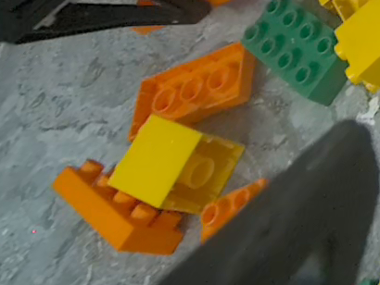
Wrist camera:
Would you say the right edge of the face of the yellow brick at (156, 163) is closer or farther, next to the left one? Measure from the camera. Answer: closer
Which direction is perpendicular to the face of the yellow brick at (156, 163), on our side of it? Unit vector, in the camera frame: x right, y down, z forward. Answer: x=-0.63, y=-0.28, z=-0.72
